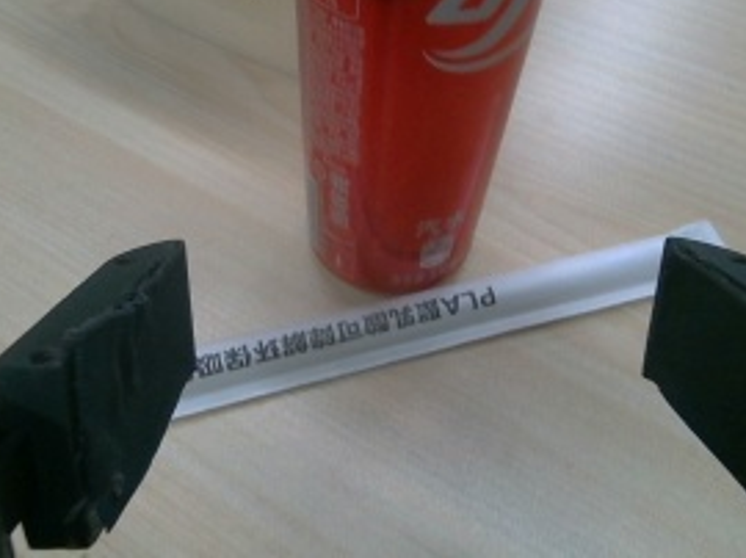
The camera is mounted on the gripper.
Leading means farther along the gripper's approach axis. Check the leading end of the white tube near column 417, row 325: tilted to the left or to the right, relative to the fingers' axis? To the right.
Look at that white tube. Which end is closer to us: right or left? The left end.
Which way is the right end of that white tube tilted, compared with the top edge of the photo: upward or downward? Upward.
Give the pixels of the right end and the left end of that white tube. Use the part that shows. column 673, row 261 and column 169, row 386
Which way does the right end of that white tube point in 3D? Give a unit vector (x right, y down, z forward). x=0.95, y=-0.22, z=0.22
